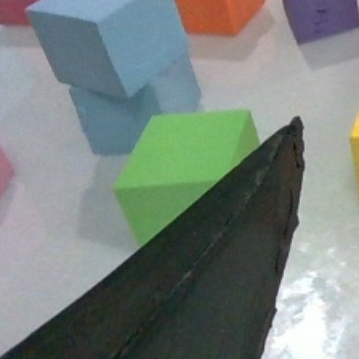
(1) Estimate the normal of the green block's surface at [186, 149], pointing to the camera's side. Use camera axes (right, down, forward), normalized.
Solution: [-0.31, -0.68, -0.67]
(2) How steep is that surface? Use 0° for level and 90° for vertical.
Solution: 2°
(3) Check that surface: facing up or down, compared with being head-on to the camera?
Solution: Up
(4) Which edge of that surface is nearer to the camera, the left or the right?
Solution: The right edge
